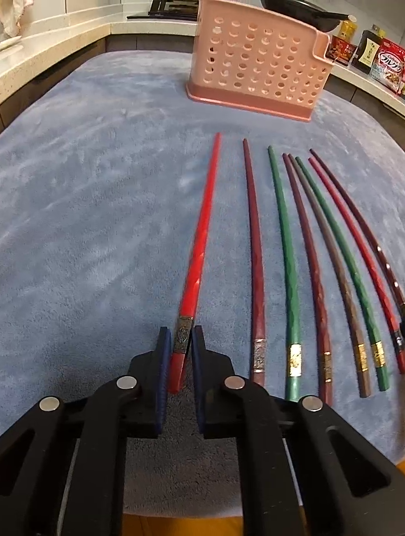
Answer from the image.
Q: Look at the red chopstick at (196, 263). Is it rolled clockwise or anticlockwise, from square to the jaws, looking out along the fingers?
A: Clockwise.
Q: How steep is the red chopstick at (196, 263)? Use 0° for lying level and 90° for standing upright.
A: 1°.
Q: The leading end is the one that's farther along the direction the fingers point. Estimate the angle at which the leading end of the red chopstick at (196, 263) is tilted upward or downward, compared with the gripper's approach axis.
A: Upward by 46°.
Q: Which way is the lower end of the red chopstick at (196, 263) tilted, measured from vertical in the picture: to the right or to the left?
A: To the left.
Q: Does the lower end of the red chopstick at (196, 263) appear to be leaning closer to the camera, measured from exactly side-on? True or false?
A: True.
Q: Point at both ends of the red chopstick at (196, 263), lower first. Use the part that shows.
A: (171, 393) and (218, 132)
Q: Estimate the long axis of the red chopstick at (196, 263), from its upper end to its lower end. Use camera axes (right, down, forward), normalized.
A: (-0.14, 0.86, -0.49)
